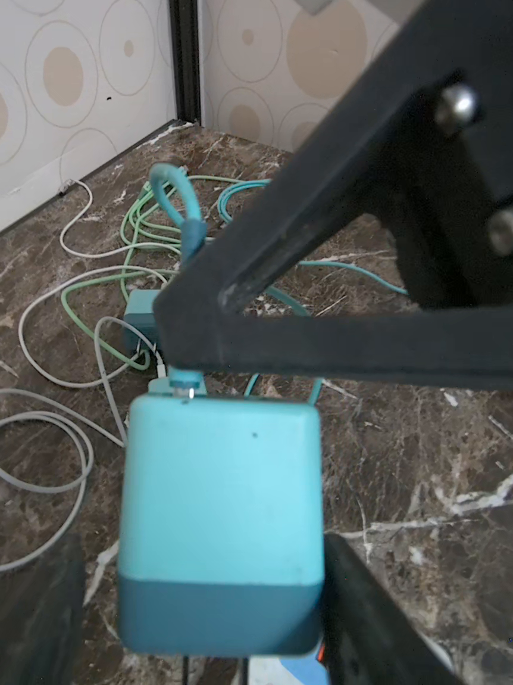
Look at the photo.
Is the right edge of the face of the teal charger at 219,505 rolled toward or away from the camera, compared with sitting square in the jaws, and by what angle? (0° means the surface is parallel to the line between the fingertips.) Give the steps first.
Normal (right, down, forward): [0.13, -0.16, -0.98]
Line between the fingertips: [0.99, -0.01, 0.15]
Result: toward the camera by 1 degree
